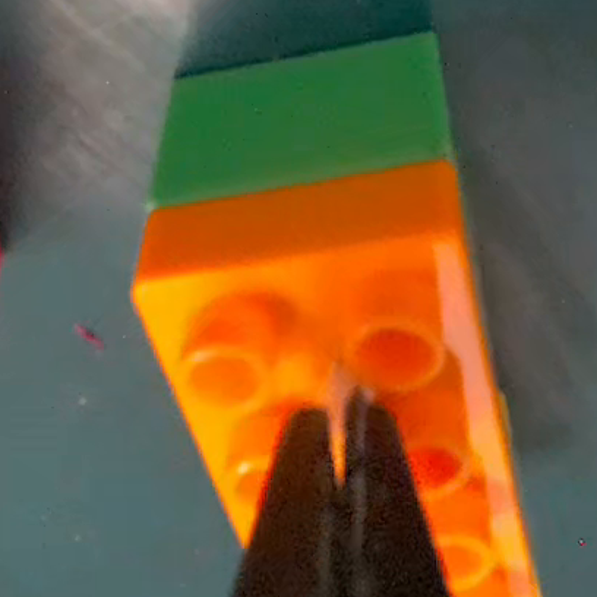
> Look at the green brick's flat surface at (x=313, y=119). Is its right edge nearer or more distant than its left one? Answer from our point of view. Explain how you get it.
Normal (right, down, forward): x=-0.21, y=-0.67, z=-0.71
Result: Nearer
